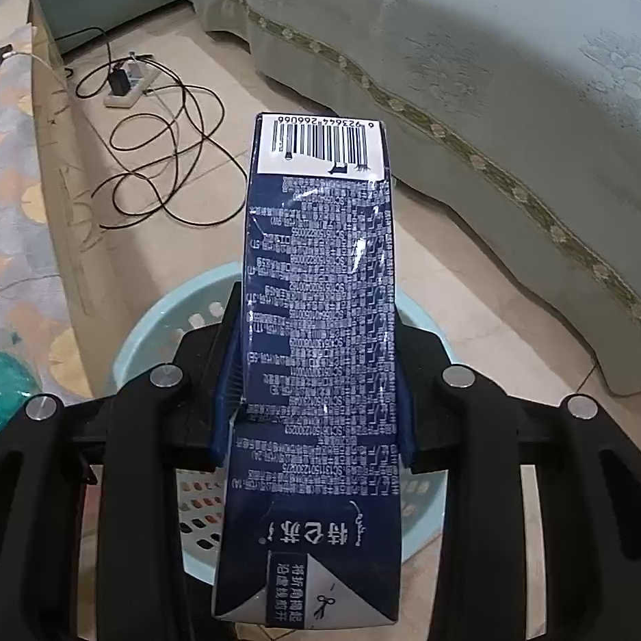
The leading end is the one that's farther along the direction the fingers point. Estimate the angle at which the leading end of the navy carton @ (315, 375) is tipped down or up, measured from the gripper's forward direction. 48 degrees up
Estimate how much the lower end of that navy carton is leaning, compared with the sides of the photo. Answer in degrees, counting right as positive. -3
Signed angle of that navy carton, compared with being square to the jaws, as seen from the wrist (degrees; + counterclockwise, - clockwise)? -4
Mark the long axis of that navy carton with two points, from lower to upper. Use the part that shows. (299, 628) and (329, 113)
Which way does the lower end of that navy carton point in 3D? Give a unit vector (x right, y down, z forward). [-0.05, 0.98, -0.18]
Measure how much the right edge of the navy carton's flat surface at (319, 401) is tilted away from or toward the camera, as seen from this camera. 1 degree toward
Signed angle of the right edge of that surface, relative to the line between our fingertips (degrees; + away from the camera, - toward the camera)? -2
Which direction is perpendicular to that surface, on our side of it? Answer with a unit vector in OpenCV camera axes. [-0.01, -0.17, -0.99]
